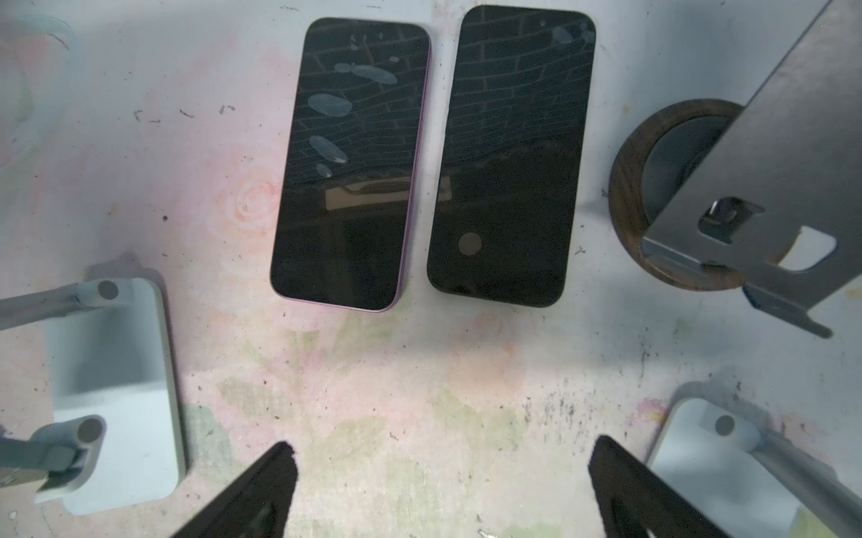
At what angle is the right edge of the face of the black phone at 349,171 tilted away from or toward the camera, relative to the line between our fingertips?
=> 4 degrees toward
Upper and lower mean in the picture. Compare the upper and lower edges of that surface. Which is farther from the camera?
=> upper
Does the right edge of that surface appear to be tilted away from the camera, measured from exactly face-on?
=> nope
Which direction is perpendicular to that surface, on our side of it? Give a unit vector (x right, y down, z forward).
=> [-0.09, -0.08, -0.99]
